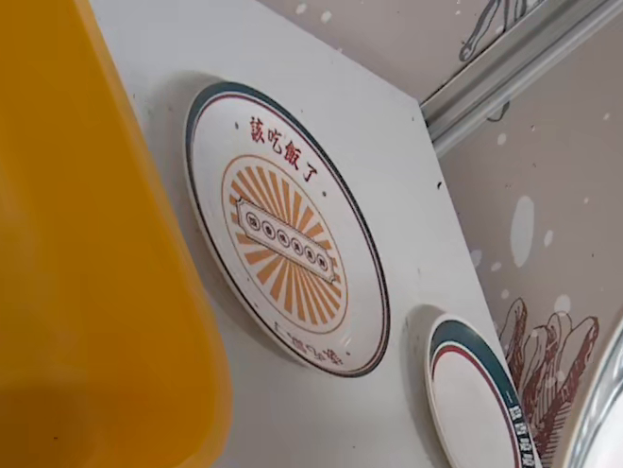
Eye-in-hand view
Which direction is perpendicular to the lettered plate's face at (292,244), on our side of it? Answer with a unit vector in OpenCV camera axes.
(0.72, -0.50, -0.49)

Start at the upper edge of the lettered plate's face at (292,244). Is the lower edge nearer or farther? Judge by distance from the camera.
nearer

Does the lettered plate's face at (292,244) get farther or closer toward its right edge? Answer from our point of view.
farther

